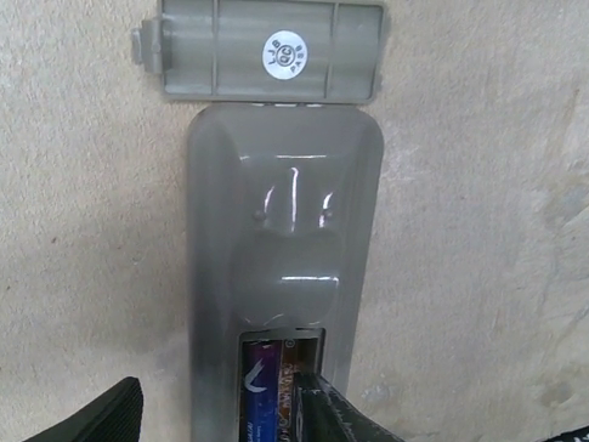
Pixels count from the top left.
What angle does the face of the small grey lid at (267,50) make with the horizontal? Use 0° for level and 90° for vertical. 2°.
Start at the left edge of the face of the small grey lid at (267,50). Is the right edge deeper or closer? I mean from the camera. Deeper.
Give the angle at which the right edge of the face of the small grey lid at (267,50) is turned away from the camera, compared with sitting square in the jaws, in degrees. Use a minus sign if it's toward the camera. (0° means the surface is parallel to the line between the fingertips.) 11
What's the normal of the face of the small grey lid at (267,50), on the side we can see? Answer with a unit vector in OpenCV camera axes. [0.26, 0.31, -0.91]
